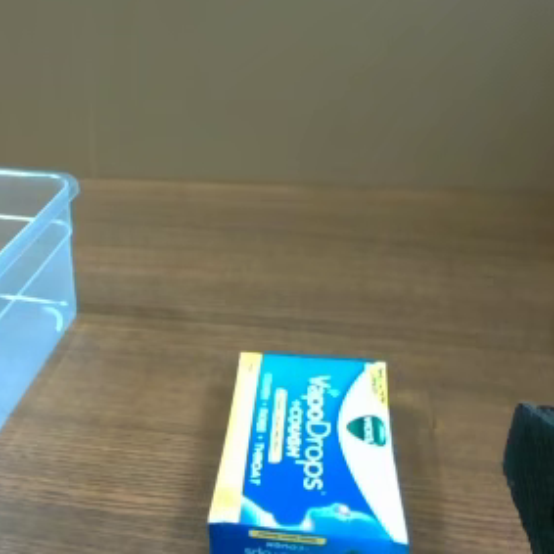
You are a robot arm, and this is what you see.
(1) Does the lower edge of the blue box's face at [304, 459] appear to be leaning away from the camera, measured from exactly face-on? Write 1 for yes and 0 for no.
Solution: 0
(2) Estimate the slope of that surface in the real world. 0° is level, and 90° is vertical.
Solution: 2°
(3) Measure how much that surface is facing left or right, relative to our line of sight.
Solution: right by 2°
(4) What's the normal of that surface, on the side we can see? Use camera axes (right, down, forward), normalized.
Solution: [0.00, -0.84, -0.55]
